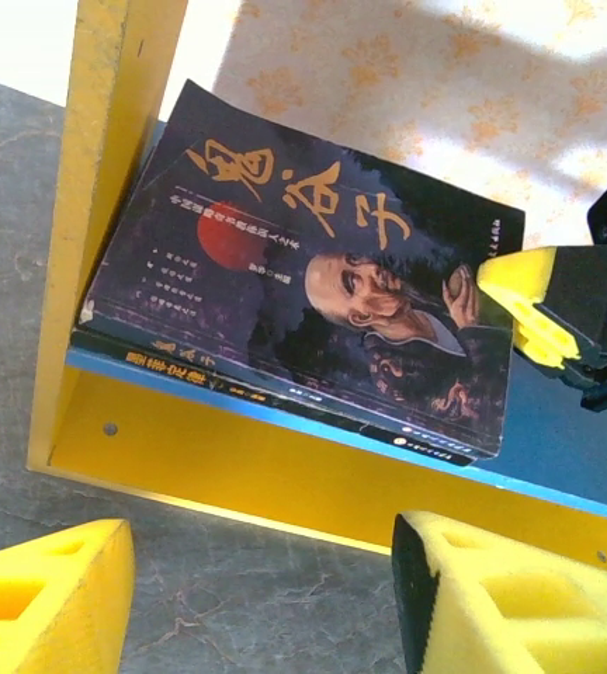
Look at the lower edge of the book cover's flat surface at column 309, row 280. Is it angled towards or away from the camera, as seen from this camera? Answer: towards the camera
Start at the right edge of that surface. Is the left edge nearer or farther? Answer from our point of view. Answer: nearer
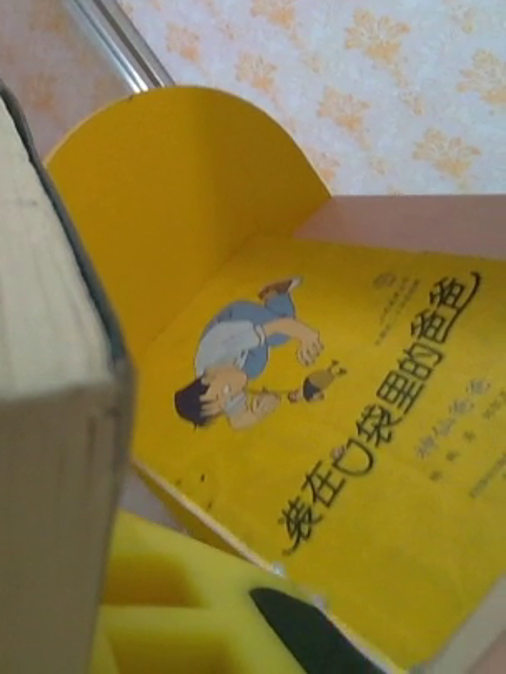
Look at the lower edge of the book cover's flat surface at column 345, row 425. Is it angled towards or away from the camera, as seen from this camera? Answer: towards the camera
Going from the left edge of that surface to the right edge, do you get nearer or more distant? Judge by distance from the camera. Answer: nearer
